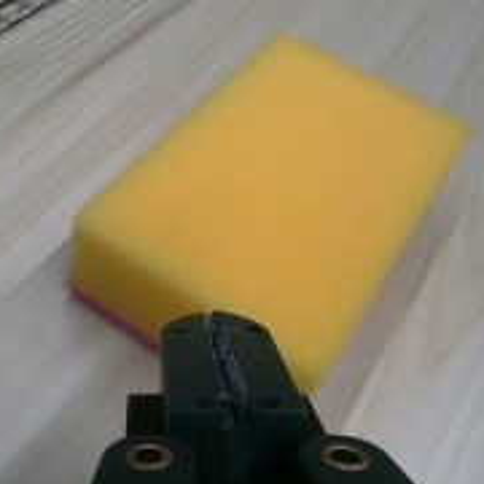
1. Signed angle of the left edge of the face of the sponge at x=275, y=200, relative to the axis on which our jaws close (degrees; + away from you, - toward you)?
-9
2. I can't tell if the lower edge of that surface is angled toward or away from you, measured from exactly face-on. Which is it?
Toward me
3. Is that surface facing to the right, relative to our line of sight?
Yes
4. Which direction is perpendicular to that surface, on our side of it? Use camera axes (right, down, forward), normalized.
(0.26, -0.59, -0.76)
